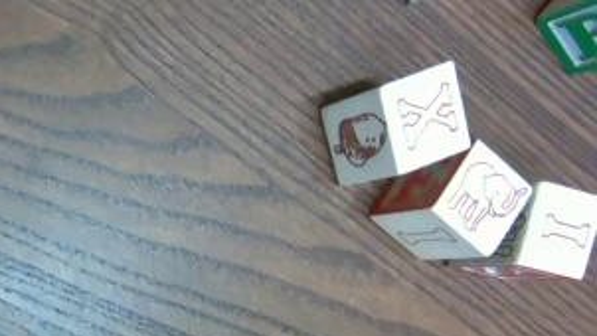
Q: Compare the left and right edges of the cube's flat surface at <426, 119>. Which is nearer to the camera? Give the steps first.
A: Normal (right, down, forward): (0.58, -0.11, -0.81)
Result: left
